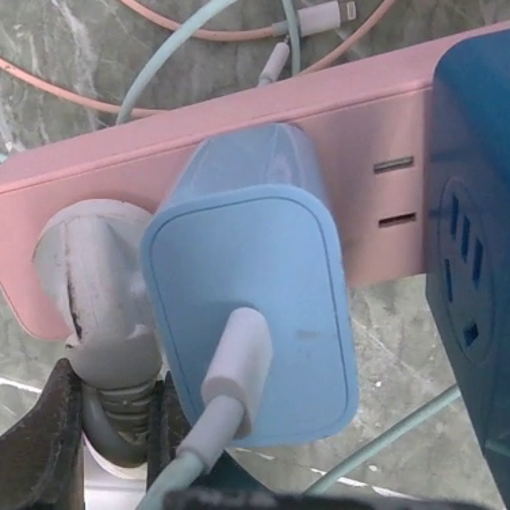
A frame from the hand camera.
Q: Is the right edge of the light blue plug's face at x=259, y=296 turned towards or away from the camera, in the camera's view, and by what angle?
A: Away by 1 degree
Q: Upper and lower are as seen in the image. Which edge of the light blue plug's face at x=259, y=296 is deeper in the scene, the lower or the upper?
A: Lower
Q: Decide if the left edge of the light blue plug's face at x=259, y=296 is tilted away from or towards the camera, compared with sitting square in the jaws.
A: Away
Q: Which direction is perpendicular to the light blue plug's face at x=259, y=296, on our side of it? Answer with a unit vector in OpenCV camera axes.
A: (0.01, 0.34, -0.94)
